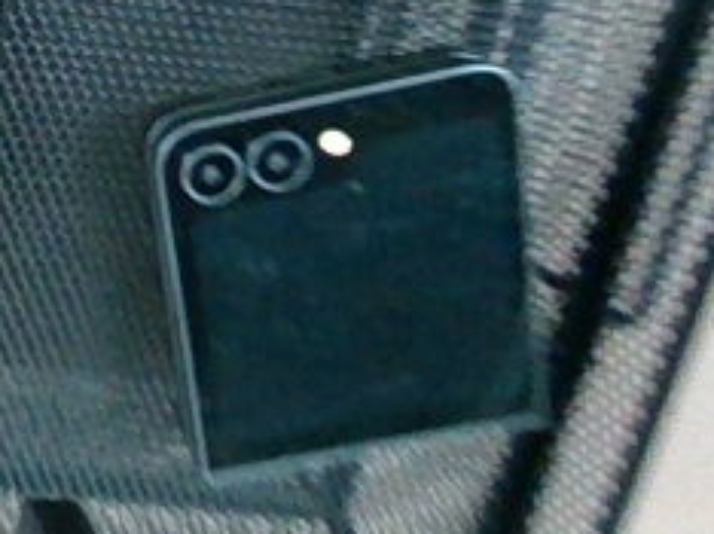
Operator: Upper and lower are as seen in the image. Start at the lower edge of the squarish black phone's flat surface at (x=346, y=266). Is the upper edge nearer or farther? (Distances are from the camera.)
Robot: Nearer
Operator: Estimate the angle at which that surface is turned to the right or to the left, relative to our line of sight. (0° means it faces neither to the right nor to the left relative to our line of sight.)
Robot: 26 degrees right
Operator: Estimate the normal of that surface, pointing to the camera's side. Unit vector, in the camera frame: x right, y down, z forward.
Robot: [0.40, 0.39, -0.83]
